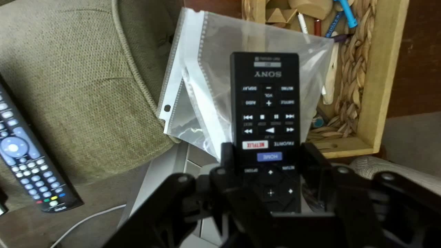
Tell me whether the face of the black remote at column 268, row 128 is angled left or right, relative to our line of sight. Right
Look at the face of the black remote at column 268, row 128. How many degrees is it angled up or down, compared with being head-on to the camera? 1 degree down
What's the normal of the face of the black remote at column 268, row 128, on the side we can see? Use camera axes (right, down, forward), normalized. (0.15, 0.00, -0.99)
